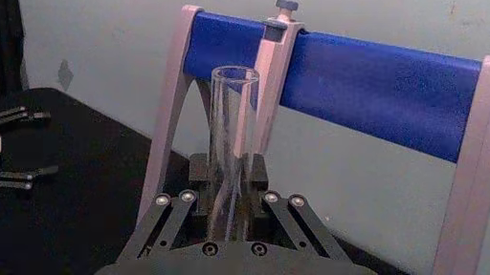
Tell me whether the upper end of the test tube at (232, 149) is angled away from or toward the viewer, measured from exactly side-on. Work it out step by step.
Ends: upper (237, 66); lower (227, 241)
Axis, lower to upper (right, down, forward): x=0.07, y=-0.90, z=-0.43
Result: toward the viewer
